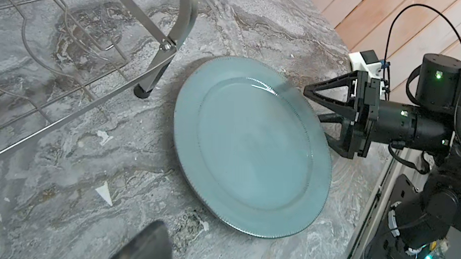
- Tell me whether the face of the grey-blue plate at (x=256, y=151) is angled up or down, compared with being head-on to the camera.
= Up
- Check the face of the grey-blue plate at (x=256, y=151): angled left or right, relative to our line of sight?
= Right
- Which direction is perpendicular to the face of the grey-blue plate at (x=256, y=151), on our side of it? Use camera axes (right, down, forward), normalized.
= [0.48, -0.46, -0.75]
